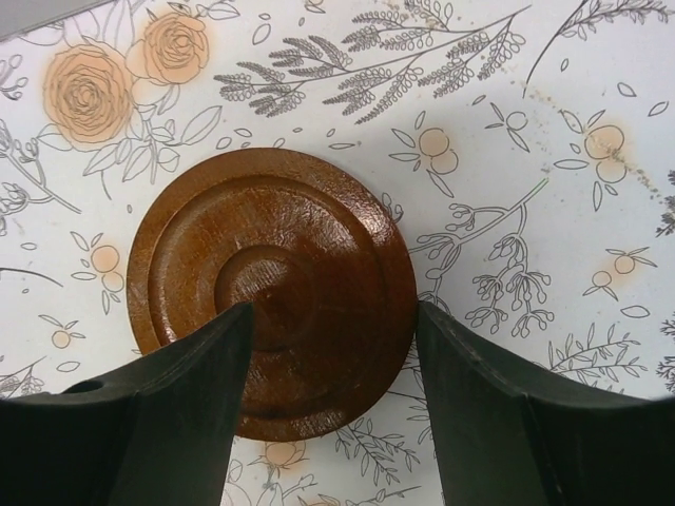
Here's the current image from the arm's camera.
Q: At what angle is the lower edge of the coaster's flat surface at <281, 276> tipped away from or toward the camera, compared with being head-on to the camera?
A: 11 deg away from the camera
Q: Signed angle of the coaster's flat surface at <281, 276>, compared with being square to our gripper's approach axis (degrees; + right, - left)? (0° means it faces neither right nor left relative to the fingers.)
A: -9
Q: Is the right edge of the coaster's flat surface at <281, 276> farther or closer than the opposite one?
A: closer
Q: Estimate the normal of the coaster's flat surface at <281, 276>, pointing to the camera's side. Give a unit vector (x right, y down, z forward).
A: x=-0.12, y=0.13, z=-0.98
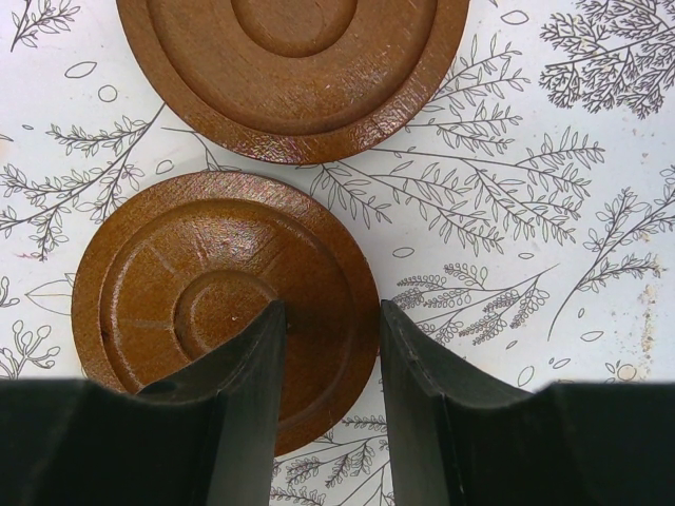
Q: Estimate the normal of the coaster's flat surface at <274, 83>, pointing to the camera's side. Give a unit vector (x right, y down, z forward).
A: x=0.03, y=0.15, z=-0.99
